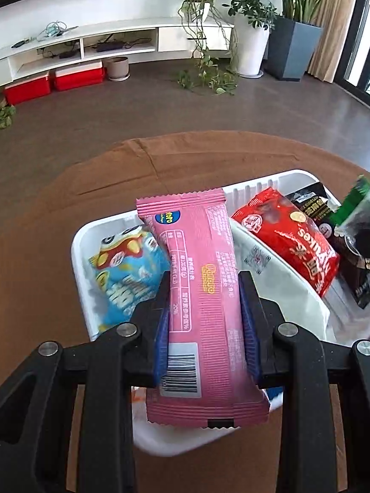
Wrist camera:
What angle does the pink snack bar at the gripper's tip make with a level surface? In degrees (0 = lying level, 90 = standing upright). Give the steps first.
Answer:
Ends: upper column 195, row 191; lower column 213, row 430
Axis, lower to upper (right, down, forward): [-0.02, -0.85, 0.53]
Up: [0.02, -0.54, -0.84]
Result: 0°
